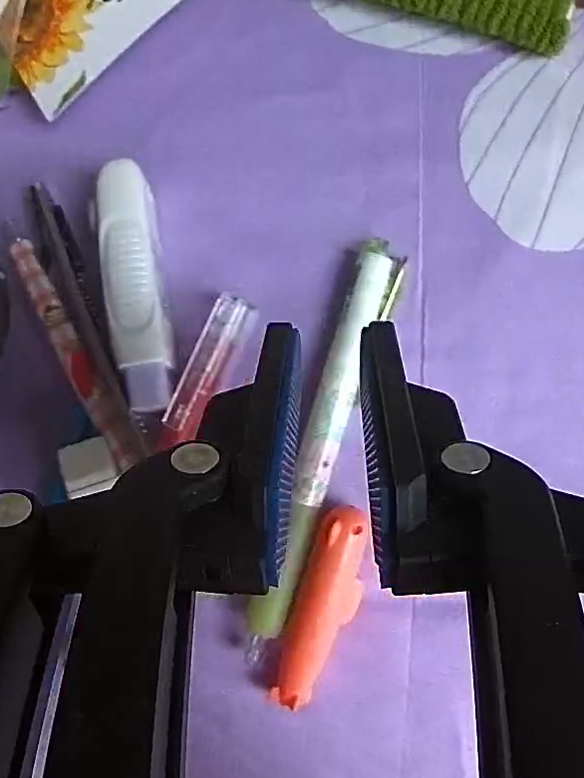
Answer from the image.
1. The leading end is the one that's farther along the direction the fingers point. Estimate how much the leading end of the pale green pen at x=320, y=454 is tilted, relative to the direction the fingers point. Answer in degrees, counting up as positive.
53
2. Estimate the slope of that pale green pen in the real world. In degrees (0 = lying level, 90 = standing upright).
3 deg
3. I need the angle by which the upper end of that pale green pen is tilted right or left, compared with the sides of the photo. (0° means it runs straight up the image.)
16 deg right
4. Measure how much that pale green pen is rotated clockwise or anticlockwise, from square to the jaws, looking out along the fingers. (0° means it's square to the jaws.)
18 deg clockwise
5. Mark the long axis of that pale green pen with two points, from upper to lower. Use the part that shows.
x=378, y=239 and x=257, y=665
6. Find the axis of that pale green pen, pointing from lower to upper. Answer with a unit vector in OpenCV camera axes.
(0.27, -0.96, 0.03)
